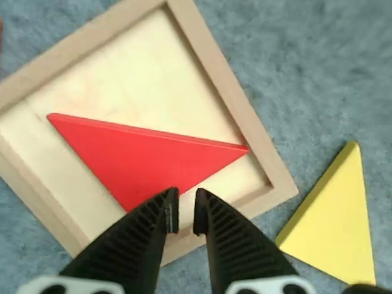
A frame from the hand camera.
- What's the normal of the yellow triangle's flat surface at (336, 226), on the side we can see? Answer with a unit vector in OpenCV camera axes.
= [0.03, 0.30, -0.95]
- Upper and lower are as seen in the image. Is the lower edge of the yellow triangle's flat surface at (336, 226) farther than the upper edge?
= Yes.
